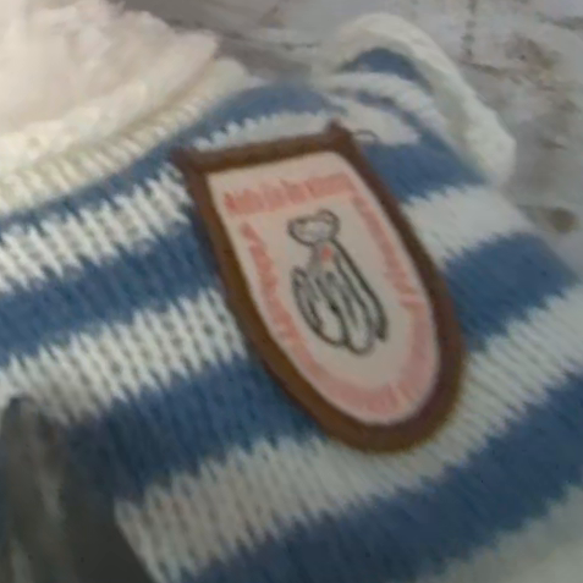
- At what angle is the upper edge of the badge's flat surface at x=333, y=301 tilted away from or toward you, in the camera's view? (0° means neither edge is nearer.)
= away from me by 14 degrees
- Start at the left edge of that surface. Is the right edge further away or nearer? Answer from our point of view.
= further away
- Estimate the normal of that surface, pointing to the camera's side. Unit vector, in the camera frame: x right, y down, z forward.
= (0.56, -0.20, -0.80)
